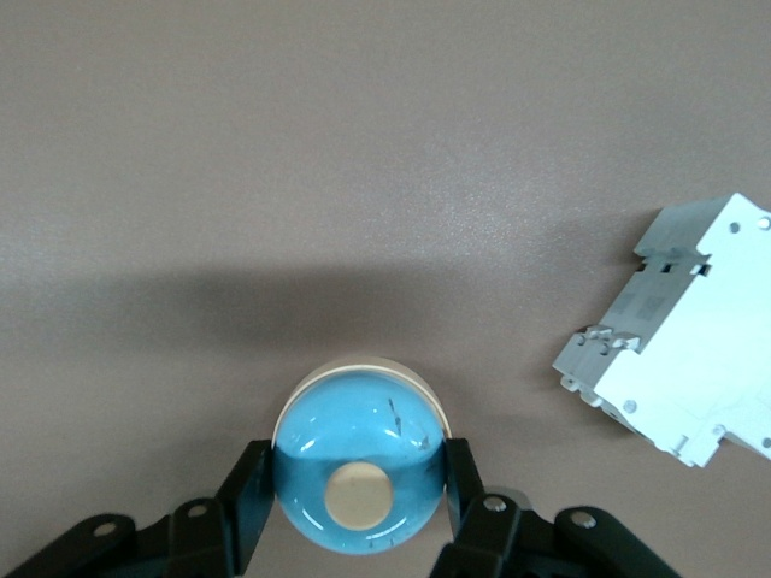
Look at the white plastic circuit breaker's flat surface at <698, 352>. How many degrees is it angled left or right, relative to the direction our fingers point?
Right by 1°
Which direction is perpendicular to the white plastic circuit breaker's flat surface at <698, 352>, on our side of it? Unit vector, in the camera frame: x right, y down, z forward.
[0.02, 0.06, -1.00]
